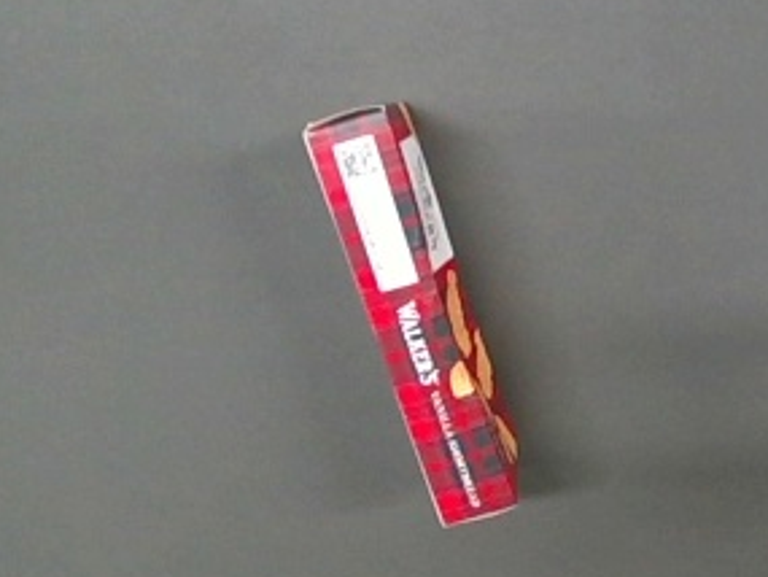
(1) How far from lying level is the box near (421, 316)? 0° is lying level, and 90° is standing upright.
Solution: 2 degrees
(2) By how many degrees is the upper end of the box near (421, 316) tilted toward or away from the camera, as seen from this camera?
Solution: Toward the camera by 14 degrees
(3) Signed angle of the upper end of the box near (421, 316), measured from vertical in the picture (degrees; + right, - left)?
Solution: -19
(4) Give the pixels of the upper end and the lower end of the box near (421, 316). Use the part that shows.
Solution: (351, 110) and (489, 516)
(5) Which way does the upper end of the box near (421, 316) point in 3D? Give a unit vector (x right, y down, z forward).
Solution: x=-0.31, y=-0.93, z=-0.20
